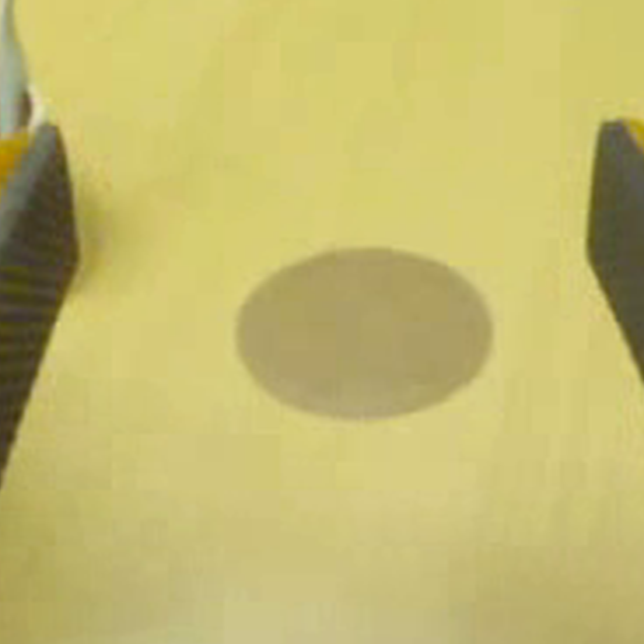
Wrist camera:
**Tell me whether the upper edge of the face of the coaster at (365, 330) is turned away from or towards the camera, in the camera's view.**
away

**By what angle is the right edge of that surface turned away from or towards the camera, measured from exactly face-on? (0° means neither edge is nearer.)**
towards by 1 degree

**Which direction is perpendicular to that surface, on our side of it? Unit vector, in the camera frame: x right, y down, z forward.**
x=-0.04, y=-0.54, z=-0.84

